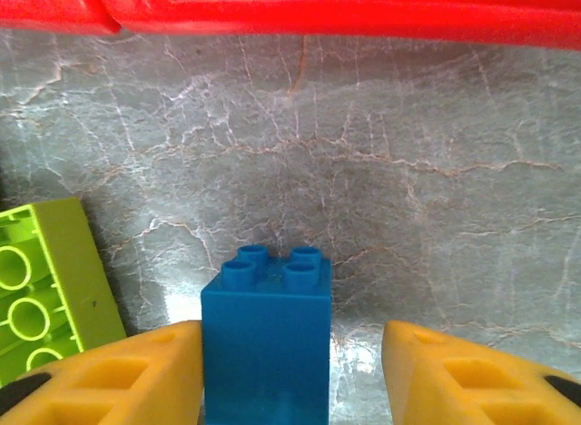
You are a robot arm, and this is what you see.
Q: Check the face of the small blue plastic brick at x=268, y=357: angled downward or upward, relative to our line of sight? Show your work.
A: Normal (right, down, forward): (-0.11, 0.12, -0.99)
Result: Down
